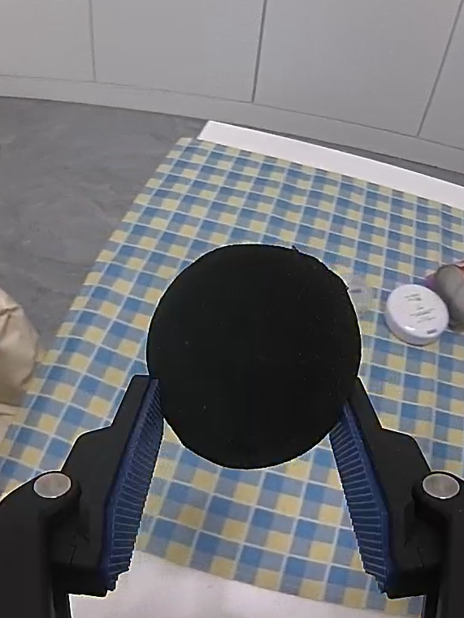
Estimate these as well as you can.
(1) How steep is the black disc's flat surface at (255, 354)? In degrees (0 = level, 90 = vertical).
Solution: 40°
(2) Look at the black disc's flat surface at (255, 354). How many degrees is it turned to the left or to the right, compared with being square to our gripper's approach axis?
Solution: 9° to the left
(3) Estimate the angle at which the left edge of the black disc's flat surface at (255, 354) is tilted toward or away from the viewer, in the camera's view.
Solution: 6° away from the viewer
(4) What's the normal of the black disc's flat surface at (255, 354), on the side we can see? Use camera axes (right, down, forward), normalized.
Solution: (-0.16, 0.04, -0.99)
